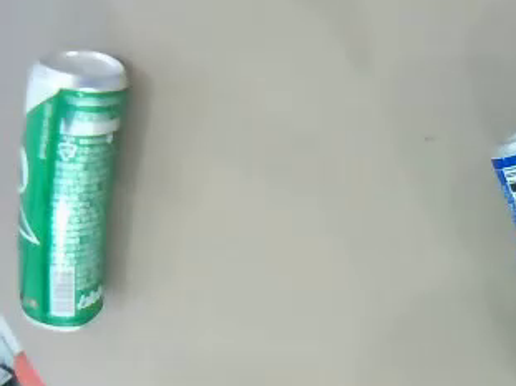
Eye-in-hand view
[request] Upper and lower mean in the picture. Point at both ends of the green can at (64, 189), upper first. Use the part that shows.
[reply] (81, 50) and (64, 330)
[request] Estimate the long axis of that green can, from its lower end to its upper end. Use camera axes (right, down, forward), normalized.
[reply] [0.16, -0.94, -0.30]
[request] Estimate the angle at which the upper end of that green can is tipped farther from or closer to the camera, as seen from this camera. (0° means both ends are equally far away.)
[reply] Closer to the camera by 20°
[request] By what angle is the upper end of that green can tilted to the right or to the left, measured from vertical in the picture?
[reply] To the right by 3°
